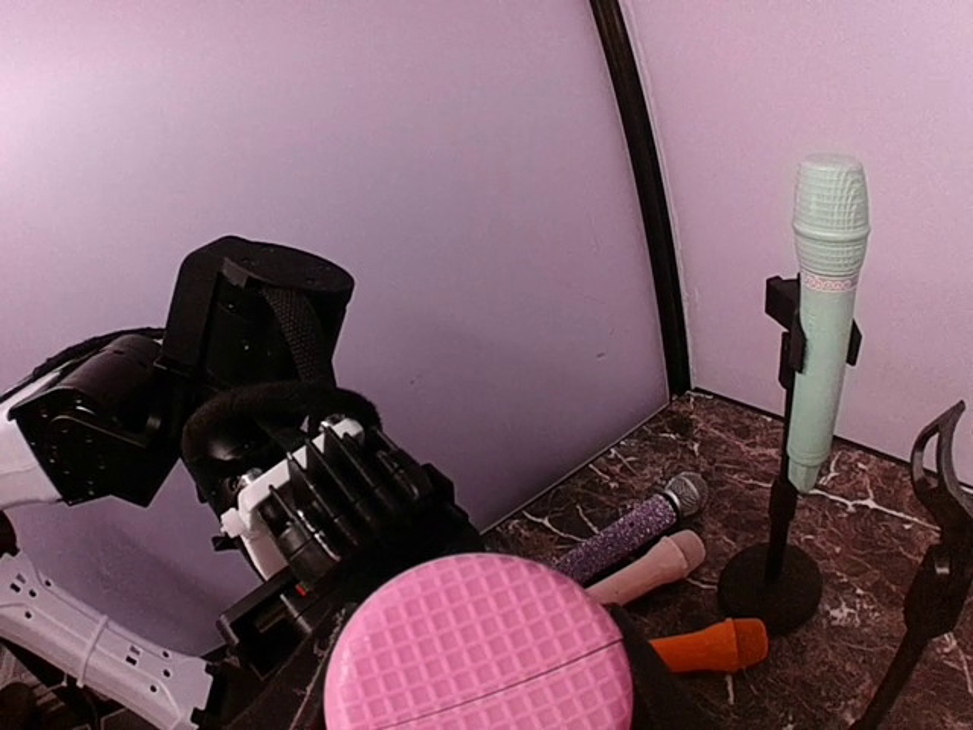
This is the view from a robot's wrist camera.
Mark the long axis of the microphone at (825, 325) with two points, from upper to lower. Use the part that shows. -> (828, 155) and (799, 492)
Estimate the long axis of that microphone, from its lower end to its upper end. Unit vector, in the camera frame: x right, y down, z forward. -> (-0.25, -0.82, -0.51)
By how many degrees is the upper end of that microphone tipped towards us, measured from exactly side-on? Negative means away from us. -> 33
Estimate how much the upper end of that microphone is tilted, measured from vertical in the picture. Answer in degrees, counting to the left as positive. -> -5
